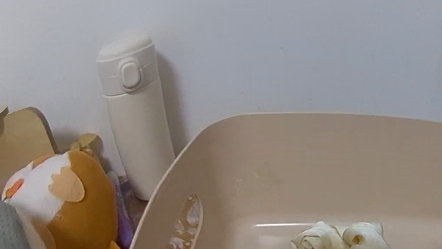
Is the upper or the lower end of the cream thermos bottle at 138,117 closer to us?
upper
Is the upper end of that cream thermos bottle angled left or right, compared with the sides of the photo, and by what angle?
11 degrees left
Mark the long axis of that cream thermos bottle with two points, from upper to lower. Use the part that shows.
127,37 and 157,196
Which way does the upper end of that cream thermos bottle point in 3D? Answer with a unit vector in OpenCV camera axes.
[-0.08, -0.88, -0.46]
